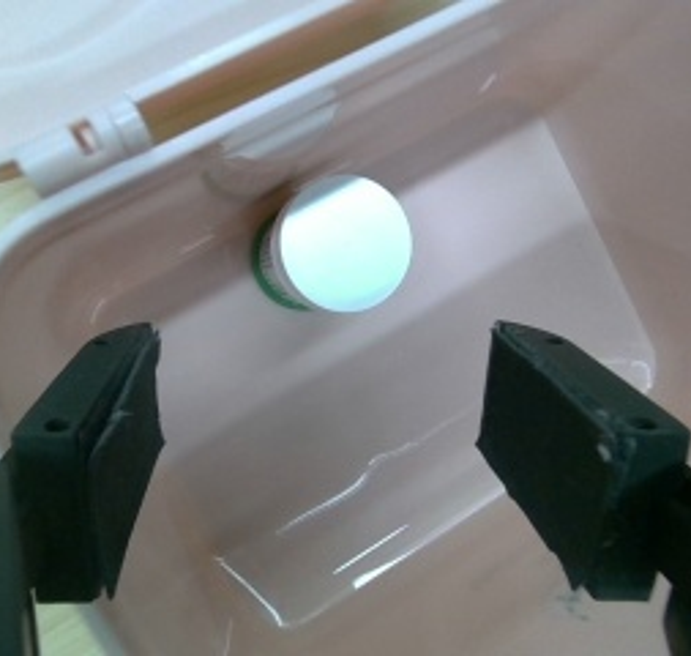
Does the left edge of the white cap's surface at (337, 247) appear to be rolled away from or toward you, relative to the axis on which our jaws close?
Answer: Toward me
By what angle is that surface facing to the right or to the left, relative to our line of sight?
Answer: 19 deg to the right
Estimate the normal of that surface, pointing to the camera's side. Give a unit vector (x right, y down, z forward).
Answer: (0.33, 0.05, -0.94)
